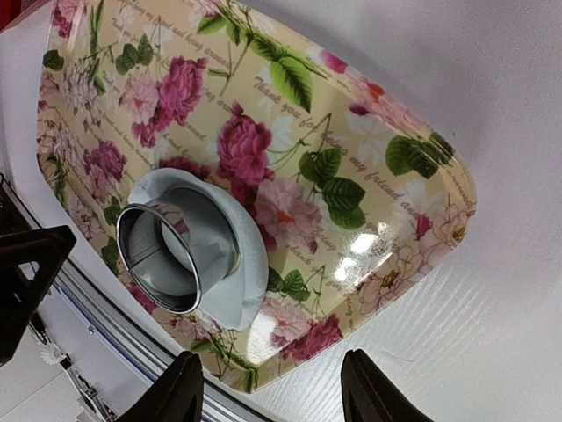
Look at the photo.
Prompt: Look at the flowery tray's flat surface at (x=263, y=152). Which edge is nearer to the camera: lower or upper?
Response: upper

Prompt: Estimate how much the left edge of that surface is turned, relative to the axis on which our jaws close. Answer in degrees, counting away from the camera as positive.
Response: 28

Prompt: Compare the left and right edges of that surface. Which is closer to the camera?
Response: right

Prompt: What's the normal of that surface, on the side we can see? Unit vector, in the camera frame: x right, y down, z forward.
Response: [-0.45, 0.34, -0.82]

